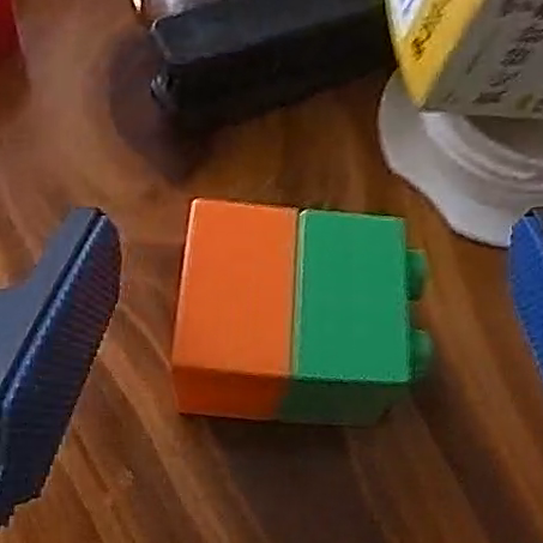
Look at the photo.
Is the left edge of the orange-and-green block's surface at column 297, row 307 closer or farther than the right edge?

Closer.

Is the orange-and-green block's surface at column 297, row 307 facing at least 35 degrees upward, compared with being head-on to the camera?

No.

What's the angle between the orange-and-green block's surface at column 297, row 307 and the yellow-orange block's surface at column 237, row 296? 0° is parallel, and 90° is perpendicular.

0 degrees.

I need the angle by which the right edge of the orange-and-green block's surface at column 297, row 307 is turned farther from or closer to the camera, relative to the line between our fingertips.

7 degrees farther.

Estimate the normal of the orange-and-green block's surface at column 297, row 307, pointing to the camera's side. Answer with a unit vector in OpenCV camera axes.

[0.10, -0.42, -0.90]

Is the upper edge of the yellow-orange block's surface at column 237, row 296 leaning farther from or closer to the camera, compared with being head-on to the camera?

Farther.

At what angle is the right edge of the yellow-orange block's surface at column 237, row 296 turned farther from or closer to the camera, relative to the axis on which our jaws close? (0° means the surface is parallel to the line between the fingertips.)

7 degrees farther.

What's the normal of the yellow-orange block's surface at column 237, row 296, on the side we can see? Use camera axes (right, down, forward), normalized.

[0.10, -0.42, -0.90]

